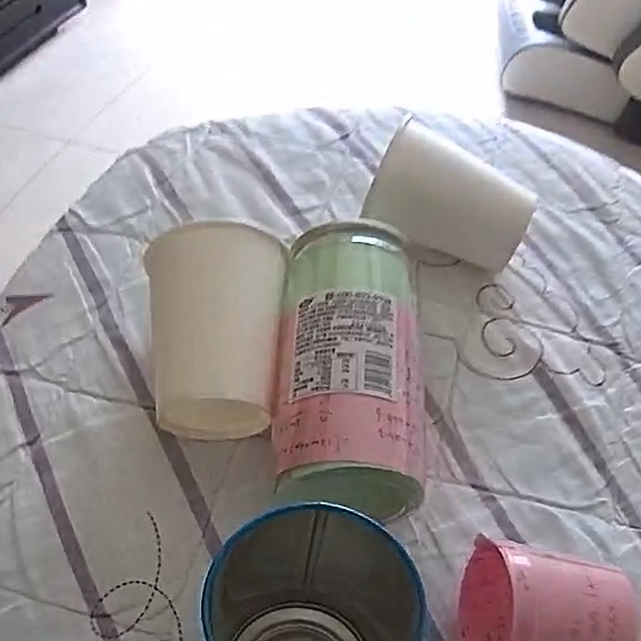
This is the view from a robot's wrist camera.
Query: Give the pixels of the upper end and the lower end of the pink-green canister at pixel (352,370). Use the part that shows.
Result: (354,221) and (349,520)
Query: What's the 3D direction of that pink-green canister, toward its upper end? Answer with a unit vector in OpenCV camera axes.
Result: x=0.04, y=-0.82, z=0.57
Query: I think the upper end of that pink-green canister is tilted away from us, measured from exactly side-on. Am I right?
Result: yes
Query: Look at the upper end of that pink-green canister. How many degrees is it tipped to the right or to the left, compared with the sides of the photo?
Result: 1 degree right
